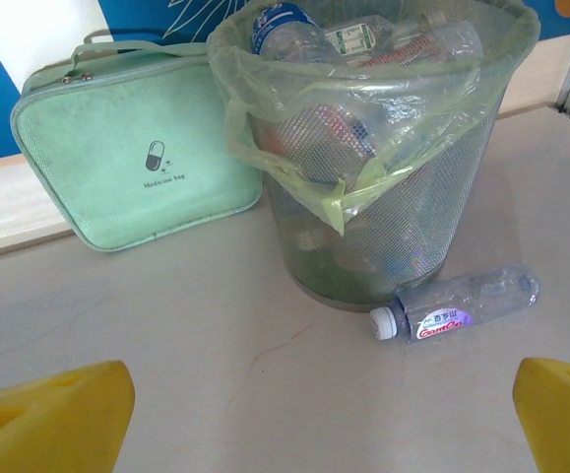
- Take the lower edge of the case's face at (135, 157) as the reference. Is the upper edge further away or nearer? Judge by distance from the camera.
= Nearer.
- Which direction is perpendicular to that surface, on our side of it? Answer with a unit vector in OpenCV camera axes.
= x=0.37, y=0.60, z=-0.71
